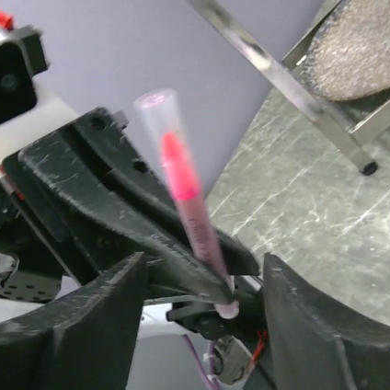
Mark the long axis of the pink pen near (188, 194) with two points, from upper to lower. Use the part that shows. (153, 92) and (222, 290)
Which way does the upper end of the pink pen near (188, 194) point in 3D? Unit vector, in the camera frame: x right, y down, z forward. [-0.28, -0.83, -0.49]
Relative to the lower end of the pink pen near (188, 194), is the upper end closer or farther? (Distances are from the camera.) closer
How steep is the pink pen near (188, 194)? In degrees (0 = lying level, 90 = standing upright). 54 degrees
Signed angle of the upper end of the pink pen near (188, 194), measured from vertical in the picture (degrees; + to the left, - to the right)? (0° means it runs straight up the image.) 19
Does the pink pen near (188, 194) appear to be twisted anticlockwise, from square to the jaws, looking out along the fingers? yep
